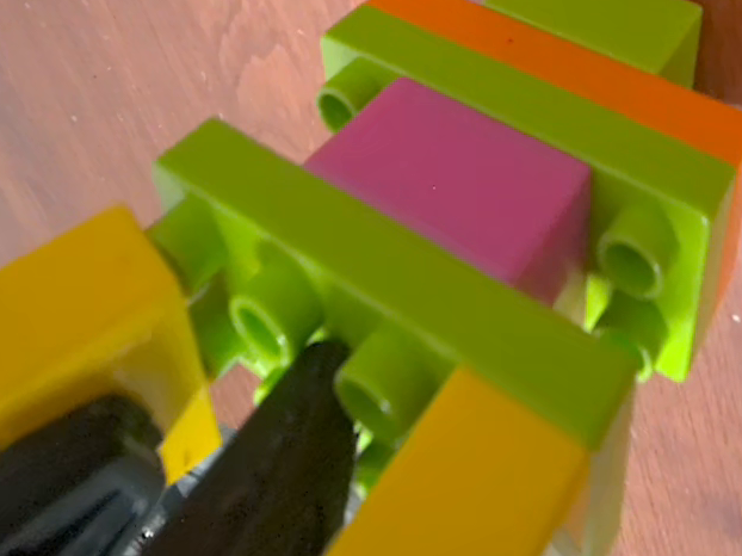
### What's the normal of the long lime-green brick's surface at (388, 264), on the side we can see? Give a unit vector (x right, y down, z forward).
x=-0.19, y=-0.54, z=-0.82

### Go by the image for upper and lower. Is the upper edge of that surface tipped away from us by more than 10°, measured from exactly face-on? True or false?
true

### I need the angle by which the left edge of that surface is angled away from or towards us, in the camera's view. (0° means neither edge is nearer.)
12° away

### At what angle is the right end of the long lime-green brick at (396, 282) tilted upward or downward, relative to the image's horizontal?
29° down

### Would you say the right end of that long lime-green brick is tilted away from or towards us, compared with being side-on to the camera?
towards

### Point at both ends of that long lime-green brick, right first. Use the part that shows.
(625, 408) and (164, 153)

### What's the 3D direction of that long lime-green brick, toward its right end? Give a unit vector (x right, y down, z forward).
x=0.78, y=0.42, z=-0.47

